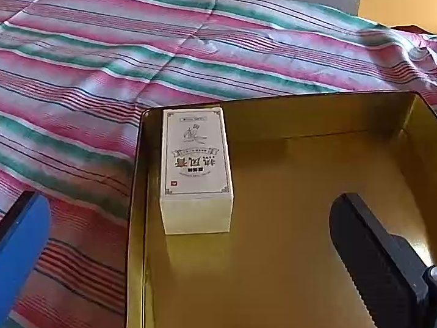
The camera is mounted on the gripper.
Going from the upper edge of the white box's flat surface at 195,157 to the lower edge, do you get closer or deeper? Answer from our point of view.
Closer.
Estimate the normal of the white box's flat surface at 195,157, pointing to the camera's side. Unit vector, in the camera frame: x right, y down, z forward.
x=0.01, y=-0.66, z=-0.76
